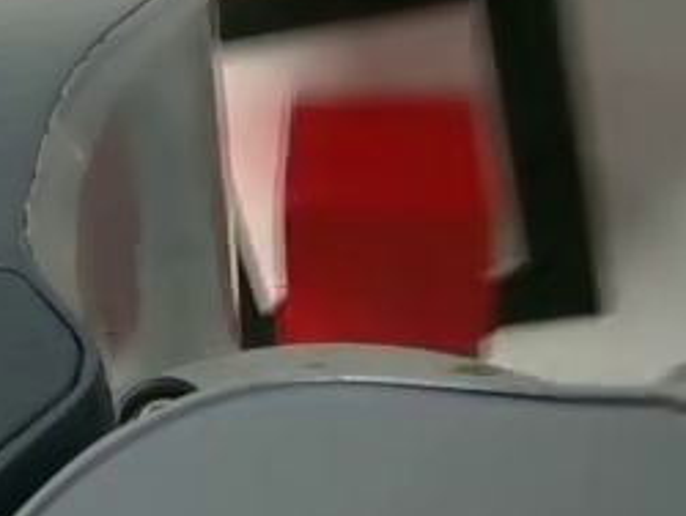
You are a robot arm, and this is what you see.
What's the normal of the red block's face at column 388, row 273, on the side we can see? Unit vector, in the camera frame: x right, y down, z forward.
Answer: [-0.05, 0.45, -0.89]
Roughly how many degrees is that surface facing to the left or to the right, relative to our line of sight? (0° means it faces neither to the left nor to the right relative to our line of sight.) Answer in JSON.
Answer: {"direction": "left", "degrees": 1}
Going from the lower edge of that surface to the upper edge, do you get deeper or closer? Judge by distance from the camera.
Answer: closer
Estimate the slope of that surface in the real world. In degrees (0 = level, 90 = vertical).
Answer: 14°
